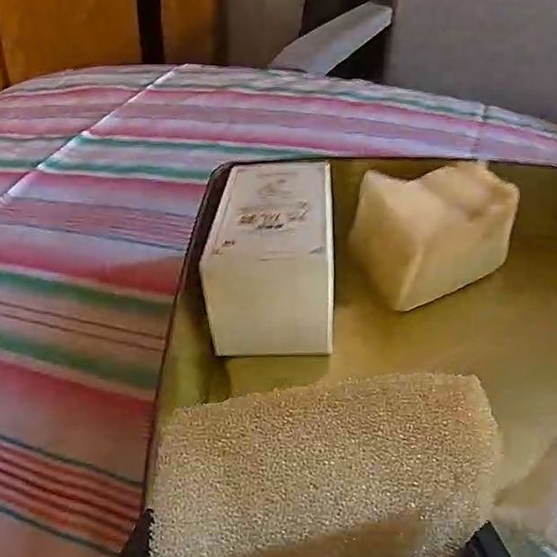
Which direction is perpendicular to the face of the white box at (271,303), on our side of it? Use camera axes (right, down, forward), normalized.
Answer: x=-0.03, y=0.55, z=-0.83
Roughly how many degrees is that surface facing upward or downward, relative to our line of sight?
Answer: down by 36°
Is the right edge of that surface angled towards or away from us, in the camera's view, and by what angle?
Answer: towards by 3°
